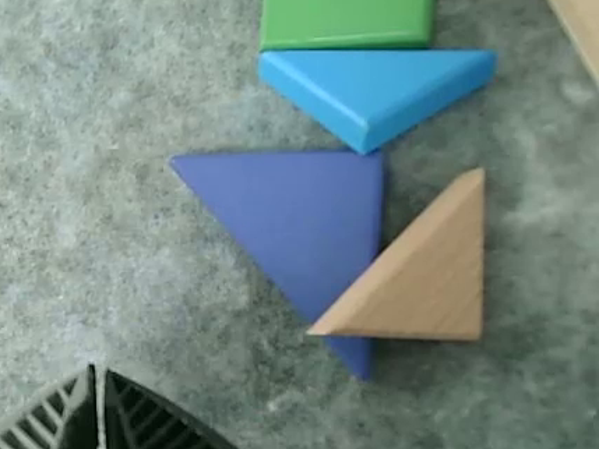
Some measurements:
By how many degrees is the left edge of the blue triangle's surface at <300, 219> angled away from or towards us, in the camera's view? Away by 3 deg
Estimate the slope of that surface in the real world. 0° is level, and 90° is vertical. 3 deg
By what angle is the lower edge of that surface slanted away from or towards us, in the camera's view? Towards by 11 deg
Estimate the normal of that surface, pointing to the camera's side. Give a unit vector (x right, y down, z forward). [-0.06, -0.19, -0.98]
